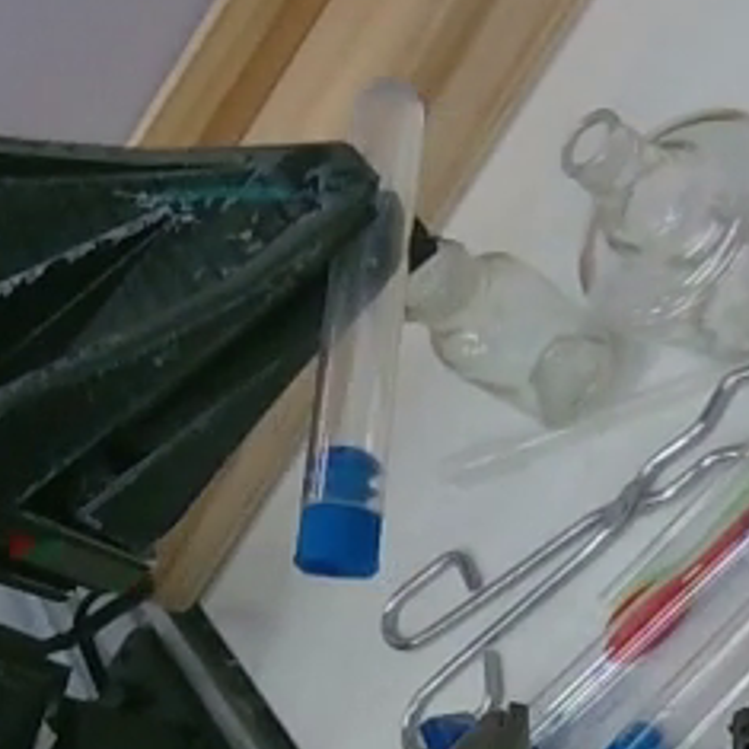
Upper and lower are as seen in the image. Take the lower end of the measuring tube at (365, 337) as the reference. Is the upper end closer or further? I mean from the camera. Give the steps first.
Ends: upper (405, 84); lower (327, 576)
Axis, lower to upper (right, down, forward): x=0.16, y=-0.92, z=0.36
Result: Further

